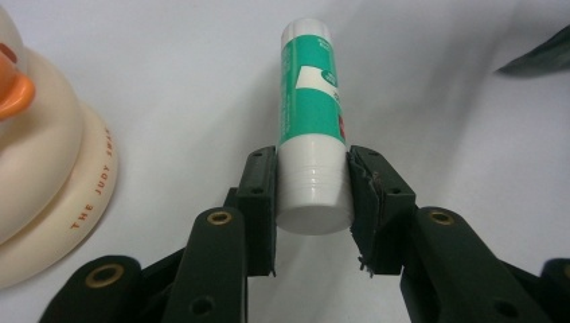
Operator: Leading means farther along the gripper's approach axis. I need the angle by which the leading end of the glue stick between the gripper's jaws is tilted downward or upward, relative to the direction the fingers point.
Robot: Up by 41 degrees.
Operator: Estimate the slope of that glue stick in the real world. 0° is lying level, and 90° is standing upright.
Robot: 5 degrees.
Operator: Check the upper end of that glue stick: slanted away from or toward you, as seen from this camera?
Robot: Away.
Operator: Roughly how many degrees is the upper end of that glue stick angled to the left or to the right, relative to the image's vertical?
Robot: Left by 1 degree.
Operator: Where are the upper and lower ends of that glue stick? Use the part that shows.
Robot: (308,18) and (313,234)
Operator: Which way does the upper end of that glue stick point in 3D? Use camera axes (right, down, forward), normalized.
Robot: [0.03, -0.85, 0.53]
